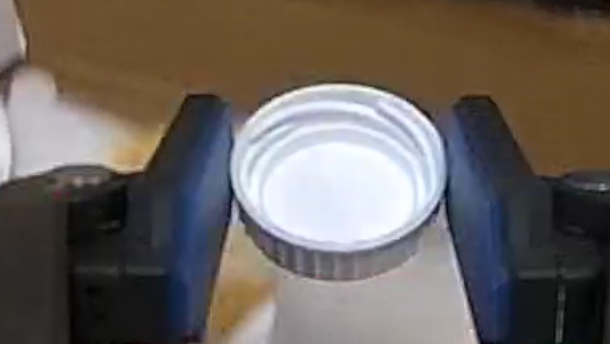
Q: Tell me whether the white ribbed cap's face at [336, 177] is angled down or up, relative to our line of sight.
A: up
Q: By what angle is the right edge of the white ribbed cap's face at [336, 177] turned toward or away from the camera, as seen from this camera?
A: 0 deg
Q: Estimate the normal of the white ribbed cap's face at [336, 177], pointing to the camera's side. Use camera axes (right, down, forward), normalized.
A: (-0.02, -0.46, -0.89)
